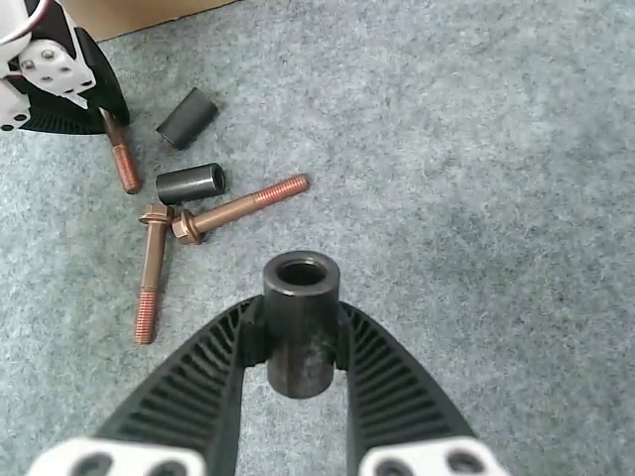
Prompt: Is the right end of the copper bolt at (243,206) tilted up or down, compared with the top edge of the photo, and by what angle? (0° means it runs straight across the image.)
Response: up by 22°

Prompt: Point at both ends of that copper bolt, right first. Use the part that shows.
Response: (309,180) and (174,234)

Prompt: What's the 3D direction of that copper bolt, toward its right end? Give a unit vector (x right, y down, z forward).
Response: [0.93, -0.38, -0.04]

